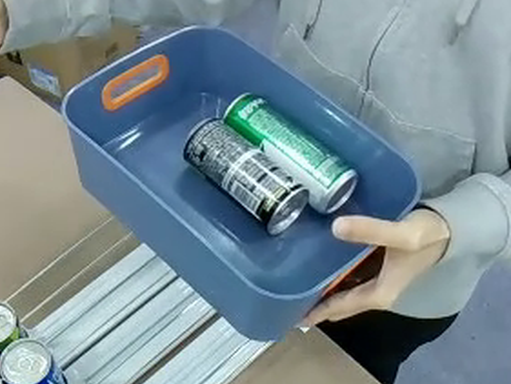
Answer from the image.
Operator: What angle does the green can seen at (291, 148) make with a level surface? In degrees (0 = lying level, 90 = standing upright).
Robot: 6°
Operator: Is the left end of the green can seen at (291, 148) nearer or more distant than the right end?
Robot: More distant
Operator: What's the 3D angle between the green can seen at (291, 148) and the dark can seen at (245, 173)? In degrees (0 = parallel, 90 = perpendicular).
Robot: 3°
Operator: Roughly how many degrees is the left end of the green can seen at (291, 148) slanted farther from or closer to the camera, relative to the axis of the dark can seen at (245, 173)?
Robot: 3° closer to the camera
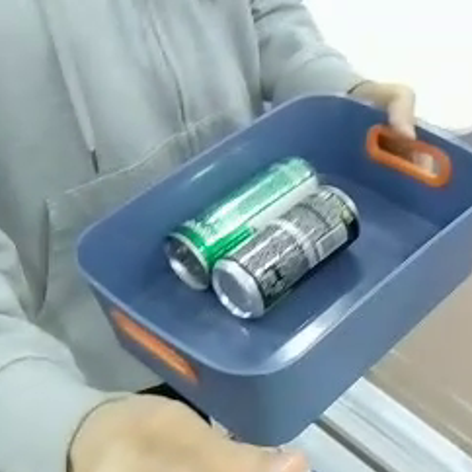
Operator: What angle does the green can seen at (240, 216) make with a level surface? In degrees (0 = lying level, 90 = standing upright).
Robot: 0°
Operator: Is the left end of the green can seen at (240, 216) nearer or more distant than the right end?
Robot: Nearer
